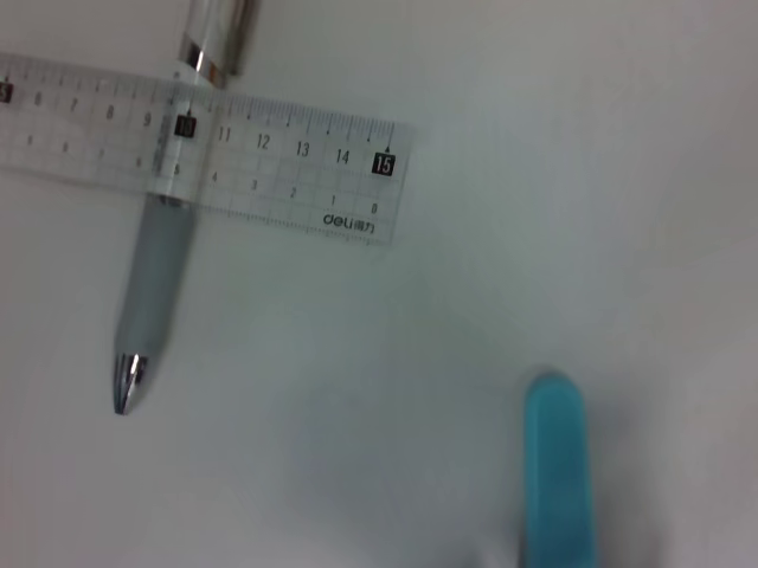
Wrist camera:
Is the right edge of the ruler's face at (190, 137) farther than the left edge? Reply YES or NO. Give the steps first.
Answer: Normal (right, down, forward): (-0.18, -0.04, -0.98)
Result: NO
